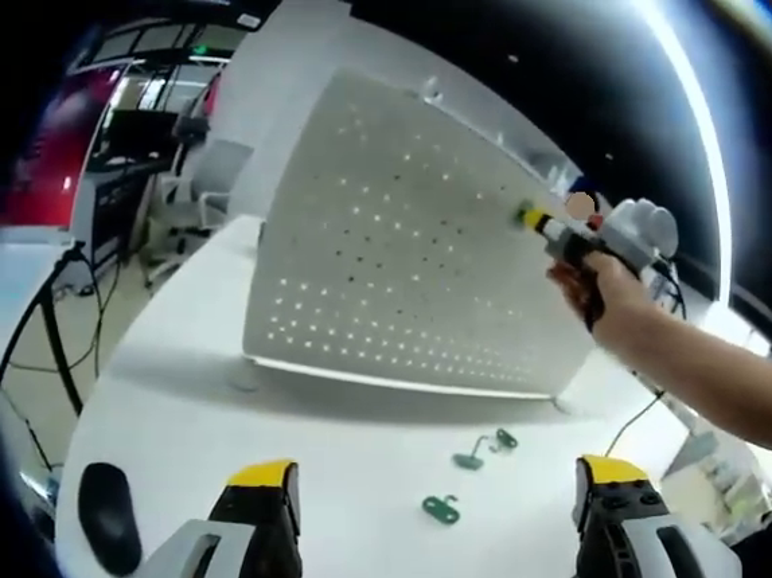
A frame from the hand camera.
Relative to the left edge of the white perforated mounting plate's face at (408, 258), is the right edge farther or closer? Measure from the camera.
farther
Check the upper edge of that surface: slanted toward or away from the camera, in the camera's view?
toward
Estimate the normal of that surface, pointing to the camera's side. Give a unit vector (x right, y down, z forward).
x=0.22, y=0.43, z=-0.88
